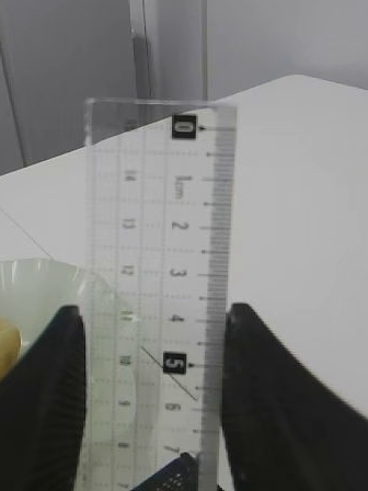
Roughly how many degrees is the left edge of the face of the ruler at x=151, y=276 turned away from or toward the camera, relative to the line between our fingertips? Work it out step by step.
Normal (right, down, forward): [-0.05, 0.21, -0.98]
Line between the fingertips: [1.00, -0.01, 0.08]
Result: Away by 7°.

